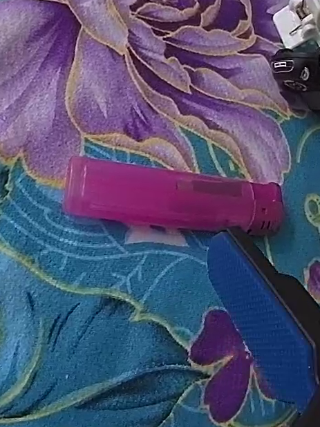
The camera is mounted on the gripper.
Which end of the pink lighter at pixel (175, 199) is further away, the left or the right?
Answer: The right end.
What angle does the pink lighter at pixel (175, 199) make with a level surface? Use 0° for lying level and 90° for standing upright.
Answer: 1°.
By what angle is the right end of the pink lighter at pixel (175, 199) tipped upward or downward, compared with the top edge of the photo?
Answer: 9° downward.
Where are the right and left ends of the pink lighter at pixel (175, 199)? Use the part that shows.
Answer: (283, 214) and (65, 181)
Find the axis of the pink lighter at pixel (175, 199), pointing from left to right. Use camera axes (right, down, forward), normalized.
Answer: [0.93, 0.15, 0.32]
